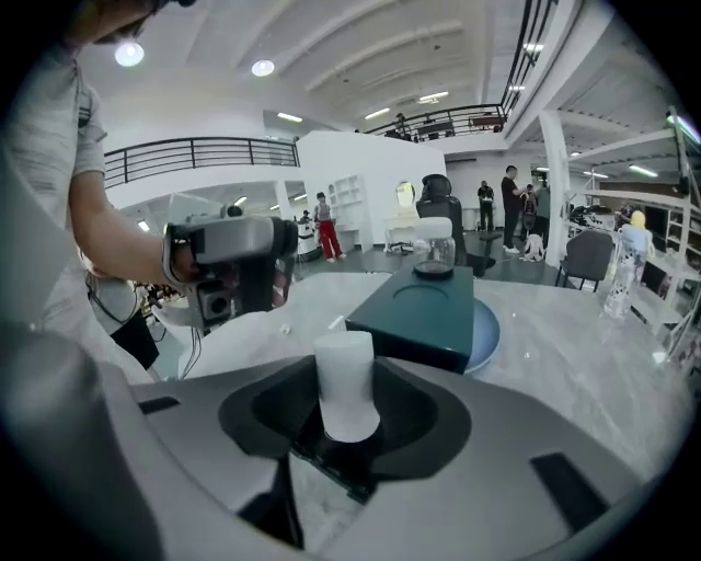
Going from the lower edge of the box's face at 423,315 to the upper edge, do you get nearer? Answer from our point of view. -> no
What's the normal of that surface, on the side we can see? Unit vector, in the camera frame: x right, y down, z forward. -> x=-0.13, y=-0.92, z=-0.38
